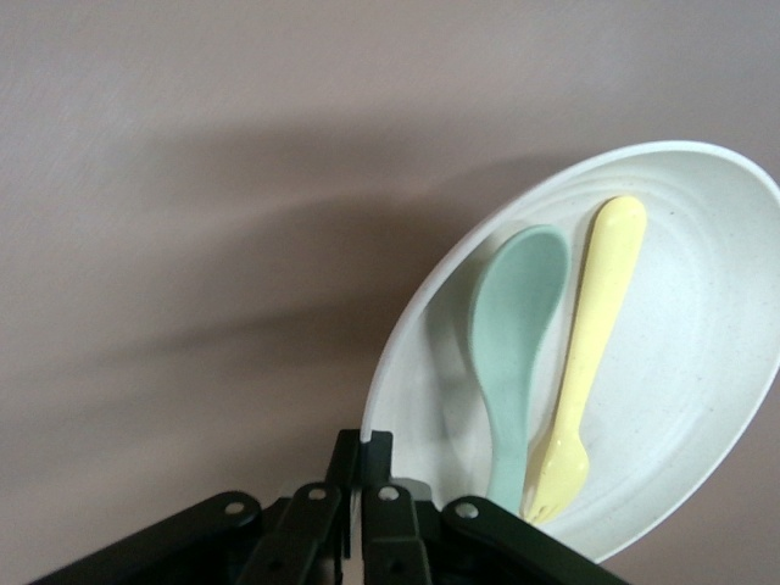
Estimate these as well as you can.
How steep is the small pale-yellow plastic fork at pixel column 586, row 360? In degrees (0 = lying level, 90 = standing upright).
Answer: 5 degrees
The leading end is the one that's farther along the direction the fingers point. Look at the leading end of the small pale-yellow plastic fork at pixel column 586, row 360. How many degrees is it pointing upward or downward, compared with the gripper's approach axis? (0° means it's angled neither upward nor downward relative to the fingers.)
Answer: downward by 73 degrees
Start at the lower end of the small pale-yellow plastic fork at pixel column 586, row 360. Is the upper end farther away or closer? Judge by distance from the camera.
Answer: closer
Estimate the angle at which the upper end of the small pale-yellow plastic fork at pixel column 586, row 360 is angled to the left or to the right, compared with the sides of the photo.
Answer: to the right by 13 degrees
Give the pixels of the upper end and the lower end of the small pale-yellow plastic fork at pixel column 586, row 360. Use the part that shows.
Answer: column 623, row 195 and column 546, row 528
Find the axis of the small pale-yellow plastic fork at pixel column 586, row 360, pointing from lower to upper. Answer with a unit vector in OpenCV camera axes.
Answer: x=0.04, y=-0.93, z=-0.37
